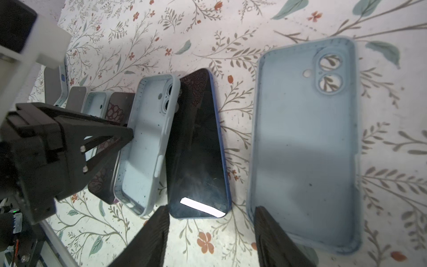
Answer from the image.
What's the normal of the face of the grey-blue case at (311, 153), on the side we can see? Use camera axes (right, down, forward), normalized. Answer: x=-0.40, y=-0.18, z=-0.90
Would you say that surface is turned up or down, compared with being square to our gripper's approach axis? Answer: up
